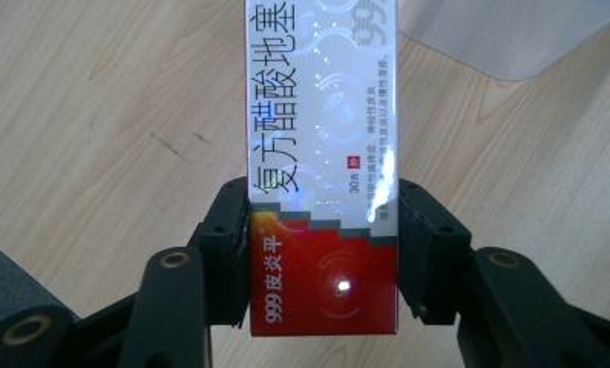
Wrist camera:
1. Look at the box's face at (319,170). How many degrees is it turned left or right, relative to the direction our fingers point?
left by 2 deg
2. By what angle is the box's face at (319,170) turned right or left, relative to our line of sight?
right by 4 deg
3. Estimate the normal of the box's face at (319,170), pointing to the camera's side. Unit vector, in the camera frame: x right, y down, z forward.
[0.03, 0.02, -1.00]
